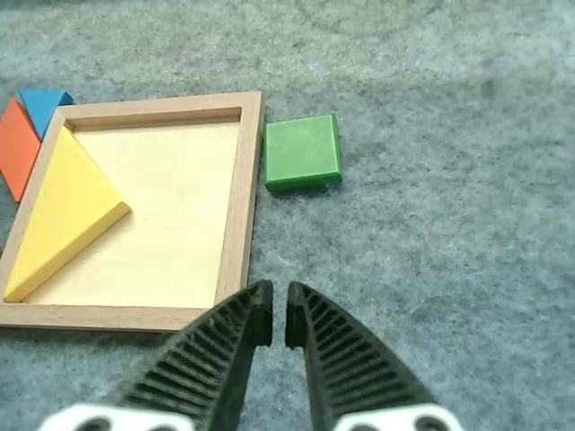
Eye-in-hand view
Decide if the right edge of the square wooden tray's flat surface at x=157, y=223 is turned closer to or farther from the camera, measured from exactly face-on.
closer to the camera

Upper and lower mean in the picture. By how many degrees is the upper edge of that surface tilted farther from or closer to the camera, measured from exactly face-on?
farther from the camera by 26 degrees

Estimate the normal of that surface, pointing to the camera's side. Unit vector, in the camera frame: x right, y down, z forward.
[-0.19, -0.41, -0.89]

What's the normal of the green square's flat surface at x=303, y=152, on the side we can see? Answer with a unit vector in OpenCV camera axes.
[-0.21, -0.41, -0.89]

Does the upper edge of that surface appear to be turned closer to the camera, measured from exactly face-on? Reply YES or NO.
NO

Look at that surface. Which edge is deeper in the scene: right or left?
the left edge

